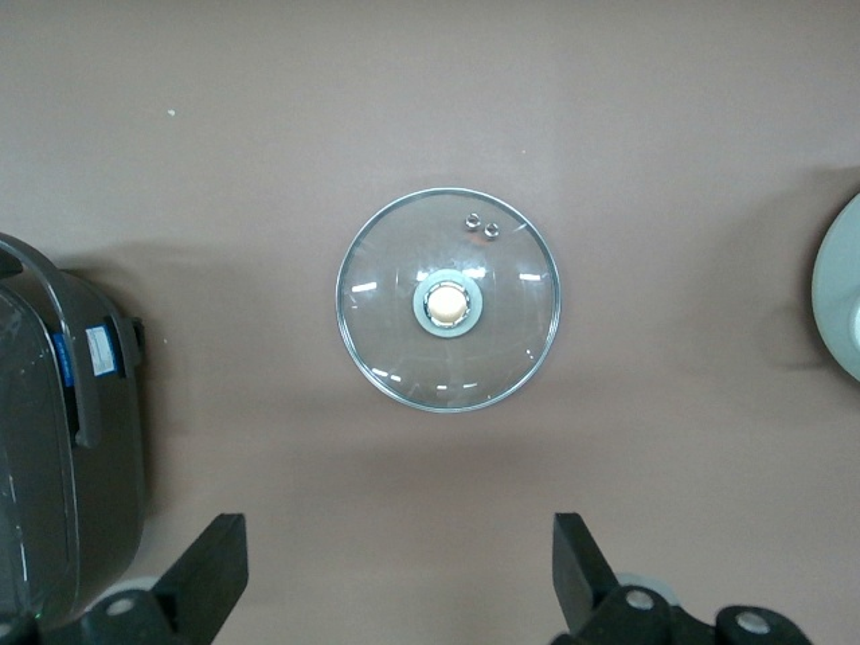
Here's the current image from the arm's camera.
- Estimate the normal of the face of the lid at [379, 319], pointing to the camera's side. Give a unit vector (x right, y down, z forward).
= x=-0.04, y=0.09, z=-1.00
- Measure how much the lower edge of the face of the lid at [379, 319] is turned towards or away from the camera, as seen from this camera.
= Away by 5°
